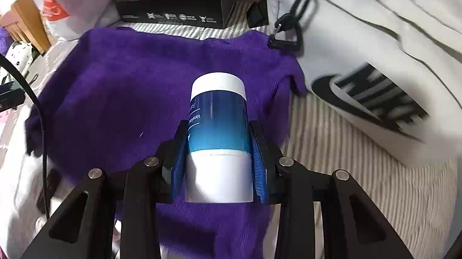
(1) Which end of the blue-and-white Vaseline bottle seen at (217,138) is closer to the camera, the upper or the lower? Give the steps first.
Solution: Ends: upper (217,72); lower (217,203)
Axis, lower to upper (right, down, forward): (-0.04, -0.94, 0.35)
Result: Lower
